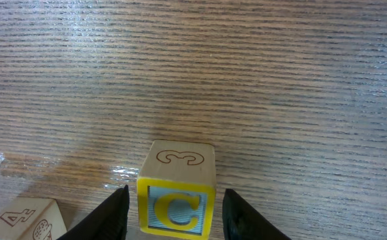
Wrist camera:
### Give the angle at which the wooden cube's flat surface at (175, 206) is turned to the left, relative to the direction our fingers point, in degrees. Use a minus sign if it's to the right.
8

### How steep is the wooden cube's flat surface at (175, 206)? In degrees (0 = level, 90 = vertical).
2 degrees

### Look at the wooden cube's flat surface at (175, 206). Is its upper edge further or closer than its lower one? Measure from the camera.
Closer

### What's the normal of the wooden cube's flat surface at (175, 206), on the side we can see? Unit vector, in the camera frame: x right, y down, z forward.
x=-0.07, y=0.35, z=-0.94

